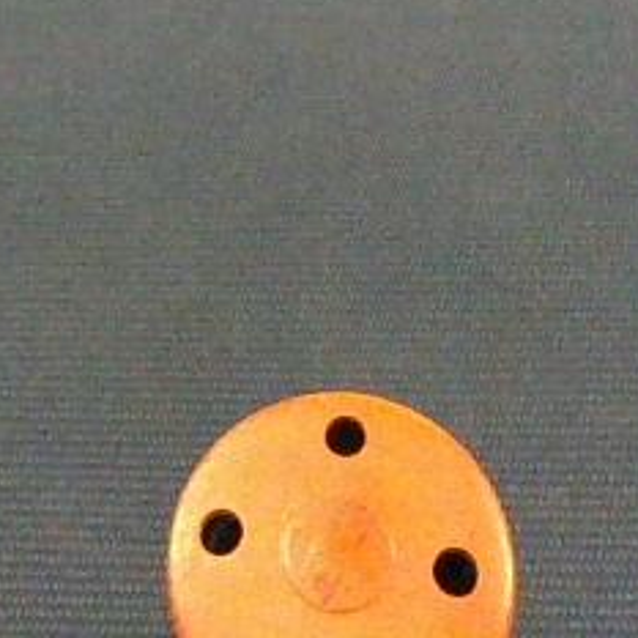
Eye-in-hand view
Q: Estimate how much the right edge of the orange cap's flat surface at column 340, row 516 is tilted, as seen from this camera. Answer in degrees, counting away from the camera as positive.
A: 0
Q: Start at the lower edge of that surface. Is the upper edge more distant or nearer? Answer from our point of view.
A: more distant
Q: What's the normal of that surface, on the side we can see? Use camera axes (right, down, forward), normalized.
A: (-0.02, -0.47, -0.88)
